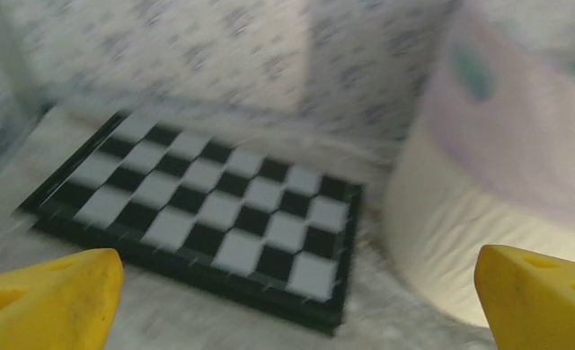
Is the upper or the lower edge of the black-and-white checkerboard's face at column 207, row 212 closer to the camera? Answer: lower
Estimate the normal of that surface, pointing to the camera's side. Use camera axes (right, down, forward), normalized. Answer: [0.13, -0.63, -0.76]
